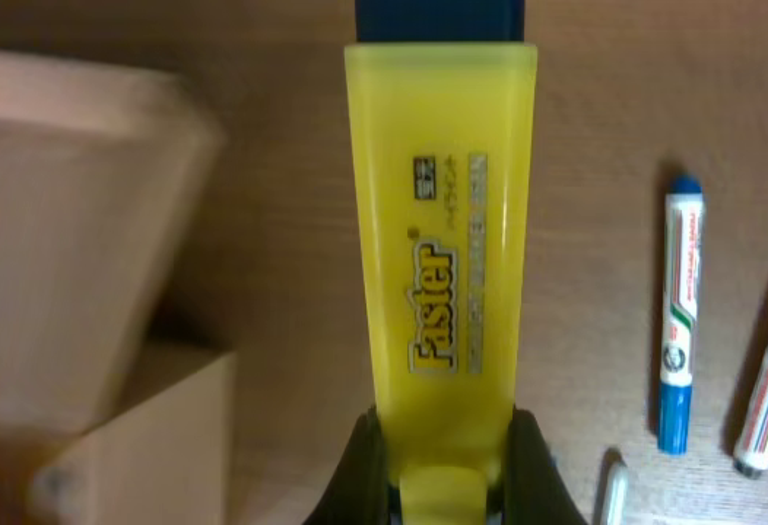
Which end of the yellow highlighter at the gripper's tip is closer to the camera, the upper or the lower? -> the upper end
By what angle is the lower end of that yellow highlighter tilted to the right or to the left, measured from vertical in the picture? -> 0 deg
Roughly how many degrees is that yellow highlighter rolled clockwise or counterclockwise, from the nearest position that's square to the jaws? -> 0 deg
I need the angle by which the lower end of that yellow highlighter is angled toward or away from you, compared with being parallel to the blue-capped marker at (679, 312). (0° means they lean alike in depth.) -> 10 deg away from me
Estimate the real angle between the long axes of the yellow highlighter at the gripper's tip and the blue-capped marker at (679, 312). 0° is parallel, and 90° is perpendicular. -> 10 deg
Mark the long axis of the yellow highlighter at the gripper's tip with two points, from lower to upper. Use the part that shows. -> (443, 523) and (443, 43)
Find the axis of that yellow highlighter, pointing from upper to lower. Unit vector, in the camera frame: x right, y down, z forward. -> (0.04, 0.94, 0.33)
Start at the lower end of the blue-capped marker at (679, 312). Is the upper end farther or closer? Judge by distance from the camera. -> closer
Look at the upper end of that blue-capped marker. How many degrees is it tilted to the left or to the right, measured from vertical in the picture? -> 3 deg to the right
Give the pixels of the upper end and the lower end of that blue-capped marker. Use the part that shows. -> (685, 175) and (671, 454)
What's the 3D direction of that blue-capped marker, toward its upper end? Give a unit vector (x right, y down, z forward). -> (-0.05, -0.99, -0.16)
